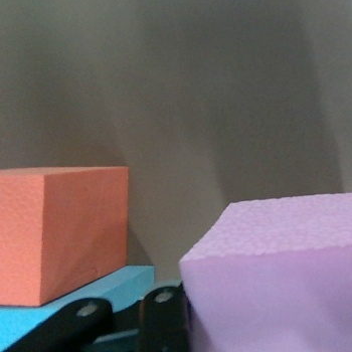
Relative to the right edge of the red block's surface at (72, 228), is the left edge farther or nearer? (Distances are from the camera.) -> nearer
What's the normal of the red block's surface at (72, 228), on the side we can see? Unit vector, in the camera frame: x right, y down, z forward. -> x=0.89, y=-0.05, z=-0.46
